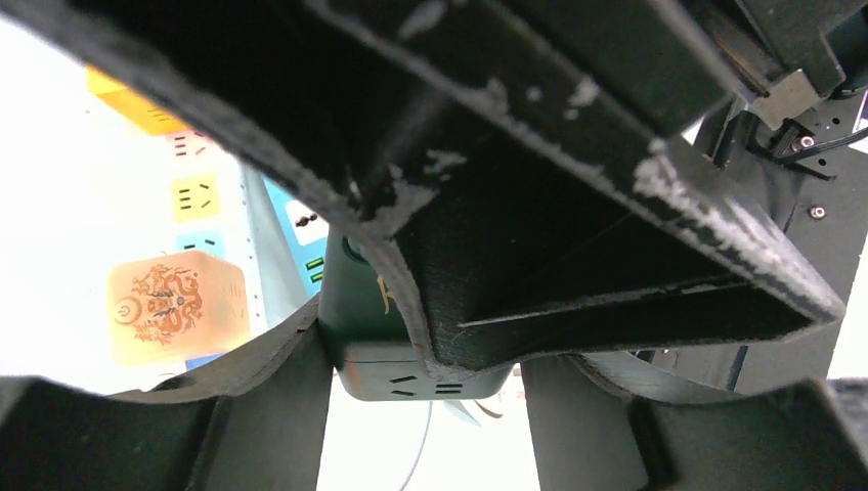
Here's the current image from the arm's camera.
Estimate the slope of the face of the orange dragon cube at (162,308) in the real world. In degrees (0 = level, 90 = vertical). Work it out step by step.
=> Normal (right, down, forward): x=0.04, y=-0.22, z=-0.97
Up: x=0.00, y=-0.21, z=-0.98
Result: 2°.
